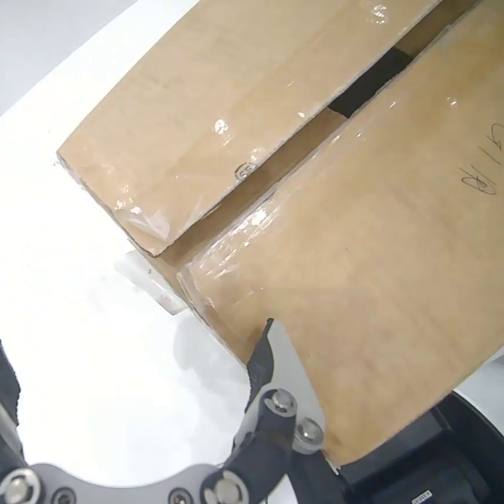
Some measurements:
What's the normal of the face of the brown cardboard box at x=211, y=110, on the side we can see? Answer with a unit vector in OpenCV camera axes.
(0.03, -0.29, -0.96)
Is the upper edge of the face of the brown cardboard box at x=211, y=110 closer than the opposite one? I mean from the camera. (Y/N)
N
